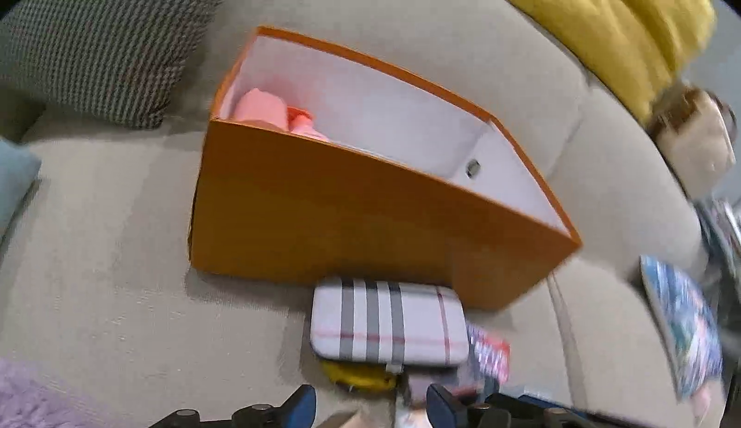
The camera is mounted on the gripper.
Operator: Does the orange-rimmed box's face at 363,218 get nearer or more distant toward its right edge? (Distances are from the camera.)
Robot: More distant.
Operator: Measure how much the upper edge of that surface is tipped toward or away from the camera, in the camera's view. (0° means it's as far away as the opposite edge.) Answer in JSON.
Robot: {"direction": "toward", "degrees": 44}
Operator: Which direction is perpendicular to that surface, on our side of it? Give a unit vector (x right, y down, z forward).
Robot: [0.12, 0.68, -0.73]
